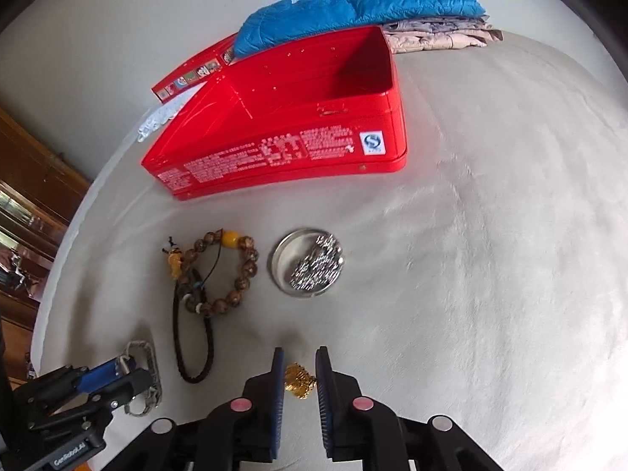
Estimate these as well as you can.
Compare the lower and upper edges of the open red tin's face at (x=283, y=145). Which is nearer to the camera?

Upper

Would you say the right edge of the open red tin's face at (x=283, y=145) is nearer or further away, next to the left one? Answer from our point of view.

Nearer

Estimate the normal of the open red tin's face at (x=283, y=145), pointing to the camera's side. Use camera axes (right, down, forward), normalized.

(-0.18, 0.84, -0.52)

